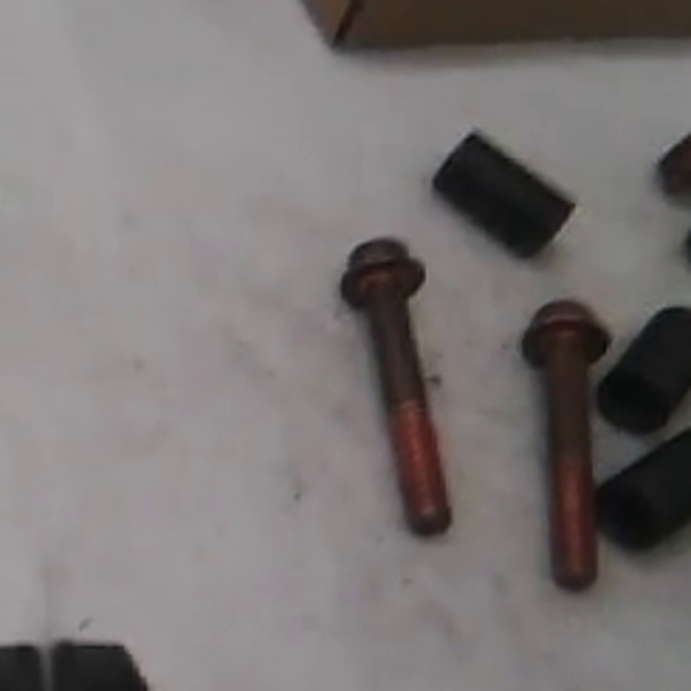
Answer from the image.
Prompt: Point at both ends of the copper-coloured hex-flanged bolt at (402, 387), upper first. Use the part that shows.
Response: (370, 241) and (435, 535)

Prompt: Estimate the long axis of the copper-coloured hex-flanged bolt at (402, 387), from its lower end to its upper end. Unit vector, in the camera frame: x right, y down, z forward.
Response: (-0.16, -0.82, 0.55)

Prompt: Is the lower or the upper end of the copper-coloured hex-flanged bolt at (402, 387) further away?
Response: the upper end

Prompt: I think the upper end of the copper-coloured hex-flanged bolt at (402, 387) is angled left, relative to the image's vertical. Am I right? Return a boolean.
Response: true

